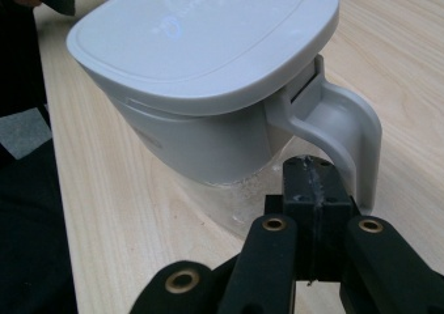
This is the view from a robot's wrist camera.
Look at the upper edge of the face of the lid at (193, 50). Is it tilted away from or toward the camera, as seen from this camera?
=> Away from the camera.
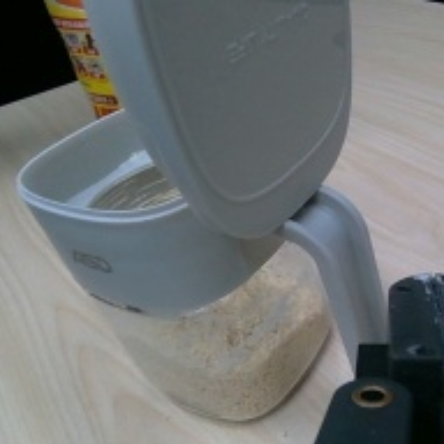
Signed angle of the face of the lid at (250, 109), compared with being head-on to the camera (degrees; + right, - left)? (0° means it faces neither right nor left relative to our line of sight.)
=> 51
